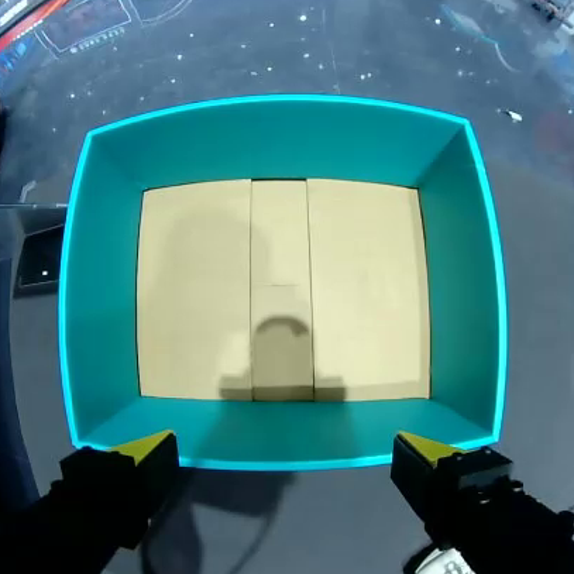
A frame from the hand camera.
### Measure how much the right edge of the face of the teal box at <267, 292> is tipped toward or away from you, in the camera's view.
toward me by 4°

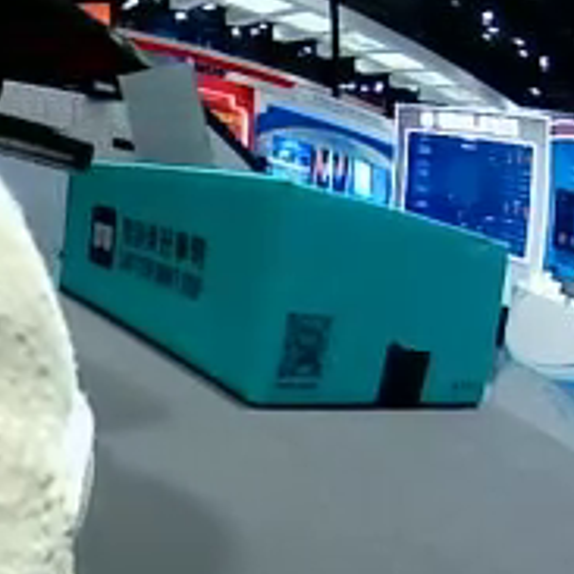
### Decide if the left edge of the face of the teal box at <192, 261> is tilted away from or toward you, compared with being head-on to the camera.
away from me

